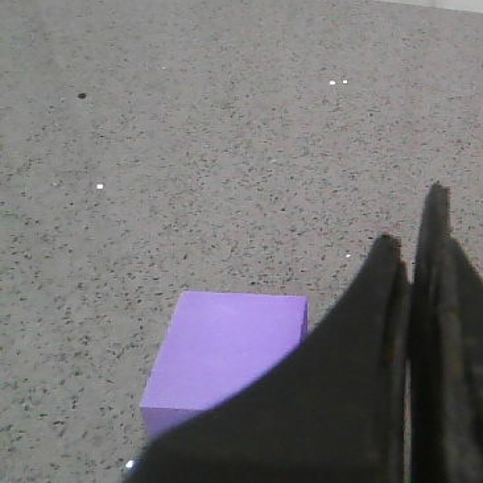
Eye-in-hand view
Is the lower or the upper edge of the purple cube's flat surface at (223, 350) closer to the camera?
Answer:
lower
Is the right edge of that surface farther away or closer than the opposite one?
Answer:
closer
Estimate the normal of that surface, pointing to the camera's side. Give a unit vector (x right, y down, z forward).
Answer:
(-0.10, -0.70, -0.71)
